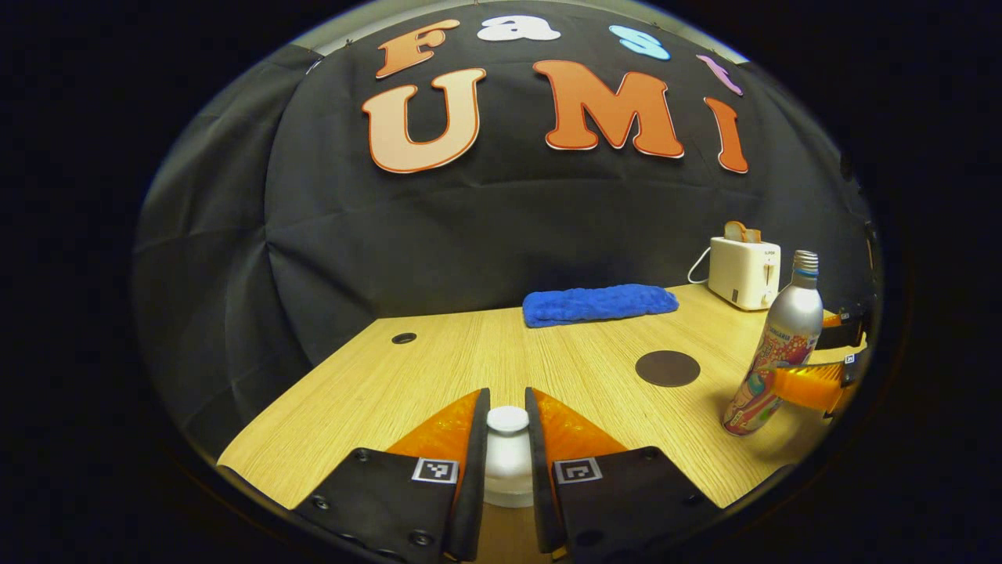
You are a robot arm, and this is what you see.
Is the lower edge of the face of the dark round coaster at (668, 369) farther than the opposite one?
No
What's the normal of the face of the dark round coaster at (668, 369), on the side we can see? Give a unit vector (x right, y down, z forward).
x=-0.15, y=-0.96, z=-0.24
